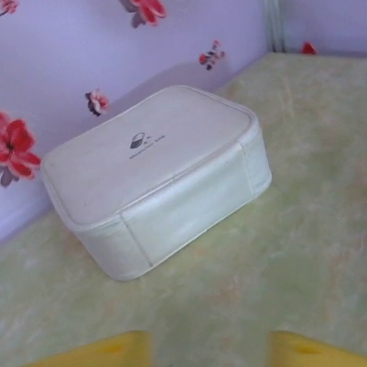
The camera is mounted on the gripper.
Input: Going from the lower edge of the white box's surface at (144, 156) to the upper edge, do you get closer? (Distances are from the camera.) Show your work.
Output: Normal (right, down, forward): [-0.31, -0.75, -0.59]
Result: no
